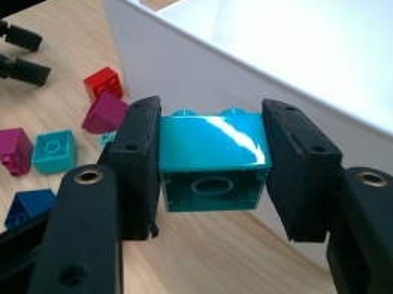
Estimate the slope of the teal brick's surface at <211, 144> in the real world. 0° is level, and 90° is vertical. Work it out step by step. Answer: Normal (right, down, forward): x=0.03, y=-0.51, z=-0.86
Up: x=-0.05, y=-0.62, z=-0.78
Result: 9°.
